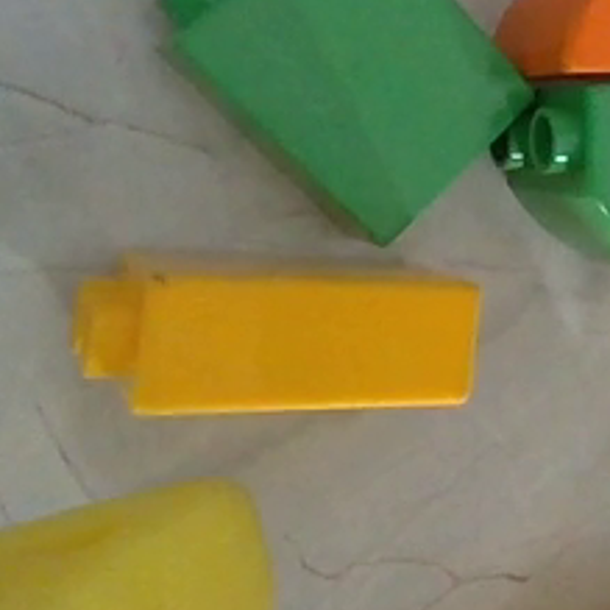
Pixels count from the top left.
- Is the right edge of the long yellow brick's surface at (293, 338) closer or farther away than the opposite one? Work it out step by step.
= Normal (right, down, forward): x=0.22, y=0.13, z=-0.97
Result: farther away
